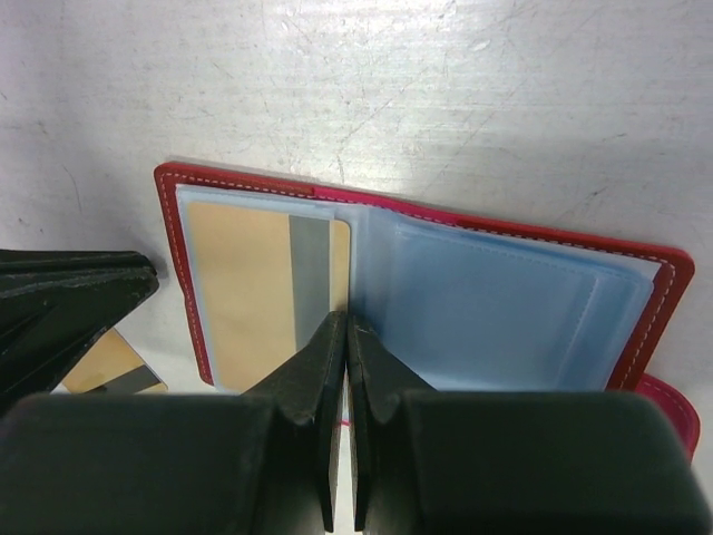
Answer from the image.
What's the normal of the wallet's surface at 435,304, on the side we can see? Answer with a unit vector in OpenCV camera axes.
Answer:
x=-0.32, y=0.46, z=-0.83
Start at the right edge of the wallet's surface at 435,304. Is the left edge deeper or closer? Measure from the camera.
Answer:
Deeper.
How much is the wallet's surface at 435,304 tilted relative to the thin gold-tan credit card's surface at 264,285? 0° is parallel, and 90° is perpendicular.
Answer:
2°.
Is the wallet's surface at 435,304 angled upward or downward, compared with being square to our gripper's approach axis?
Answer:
Upward.
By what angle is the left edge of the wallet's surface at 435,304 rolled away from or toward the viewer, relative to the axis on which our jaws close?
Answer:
Away from the viewer by 19°.
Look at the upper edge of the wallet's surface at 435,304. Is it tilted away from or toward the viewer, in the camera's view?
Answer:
Toward the viewer.
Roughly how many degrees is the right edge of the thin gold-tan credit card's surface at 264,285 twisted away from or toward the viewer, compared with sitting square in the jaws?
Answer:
Toward the viewer by 18°.
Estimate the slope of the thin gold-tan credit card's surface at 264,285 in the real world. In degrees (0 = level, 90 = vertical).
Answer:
3°.
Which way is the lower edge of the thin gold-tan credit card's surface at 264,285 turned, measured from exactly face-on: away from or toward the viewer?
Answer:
Away from the viewer.
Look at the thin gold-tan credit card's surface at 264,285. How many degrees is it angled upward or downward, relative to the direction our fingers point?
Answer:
Upward by 19°.
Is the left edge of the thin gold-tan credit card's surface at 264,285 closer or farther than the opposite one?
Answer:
Farther.
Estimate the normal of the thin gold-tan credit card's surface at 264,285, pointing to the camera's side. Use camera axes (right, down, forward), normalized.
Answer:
x=-0.30, y=0.48, z=-0.82
